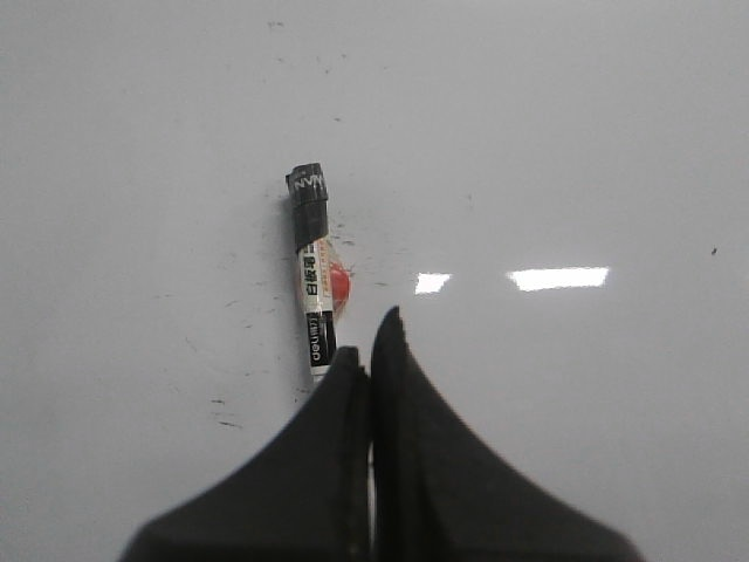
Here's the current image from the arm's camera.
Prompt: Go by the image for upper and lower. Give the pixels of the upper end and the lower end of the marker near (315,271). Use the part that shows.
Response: (306,163) and (323,380)

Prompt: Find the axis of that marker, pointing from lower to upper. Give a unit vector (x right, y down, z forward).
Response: [-0.08, -1.00, 0.01]

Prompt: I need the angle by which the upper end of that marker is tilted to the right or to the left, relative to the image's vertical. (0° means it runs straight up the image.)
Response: 5 degrees left.

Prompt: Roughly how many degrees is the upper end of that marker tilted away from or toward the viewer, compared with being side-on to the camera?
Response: 2 degrees away.

